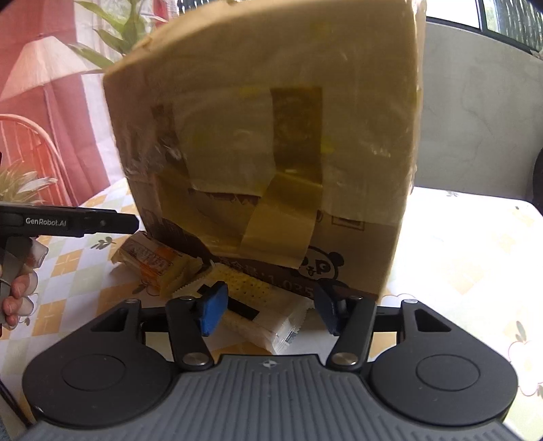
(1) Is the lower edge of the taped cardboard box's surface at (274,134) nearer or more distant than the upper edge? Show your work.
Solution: Normal (right, down, forward): (-0.49, 0.52, -0.70)
Result: More distant
